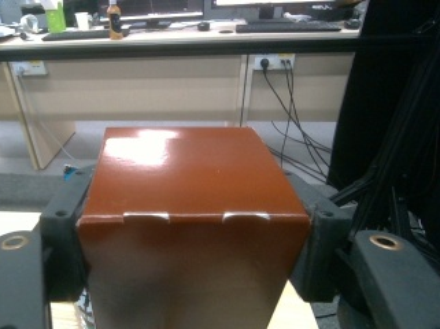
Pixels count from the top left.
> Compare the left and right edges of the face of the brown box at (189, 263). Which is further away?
The right edge
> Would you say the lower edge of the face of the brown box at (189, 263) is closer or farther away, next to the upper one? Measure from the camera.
Farther away
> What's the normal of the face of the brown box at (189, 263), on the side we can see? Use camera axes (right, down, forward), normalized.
x=0.21, y=0.52, z=-0.83
